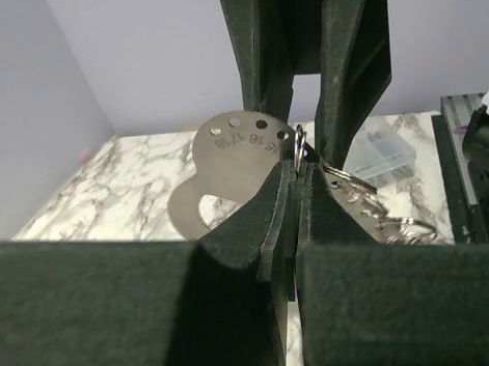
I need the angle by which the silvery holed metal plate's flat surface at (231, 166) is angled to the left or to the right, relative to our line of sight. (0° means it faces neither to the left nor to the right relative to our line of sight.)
To the left by 18°
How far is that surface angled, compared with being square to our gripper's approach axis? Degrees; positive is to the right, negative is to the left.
-6
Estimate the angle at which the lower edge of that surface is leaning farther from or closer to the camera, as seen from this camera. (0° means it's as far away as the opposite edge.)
Farther from the camera by 23°
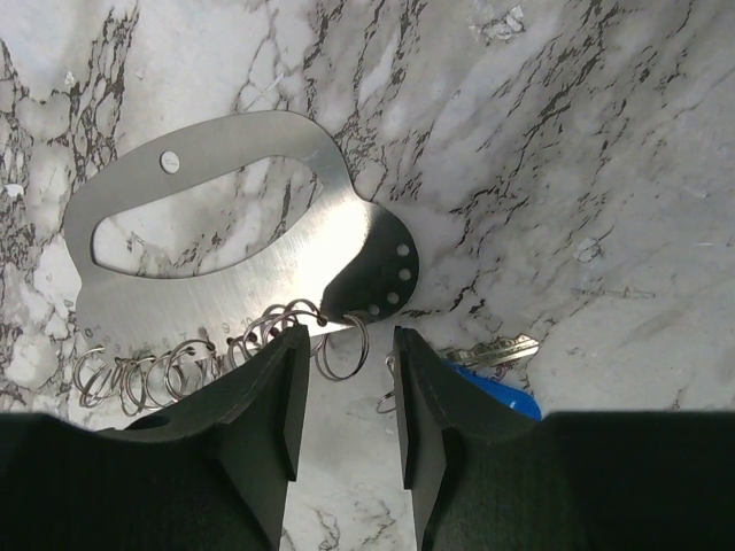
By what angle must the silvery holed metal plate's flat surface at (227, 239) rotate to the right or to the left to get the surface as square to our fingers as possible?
Turn it to the right by 15°
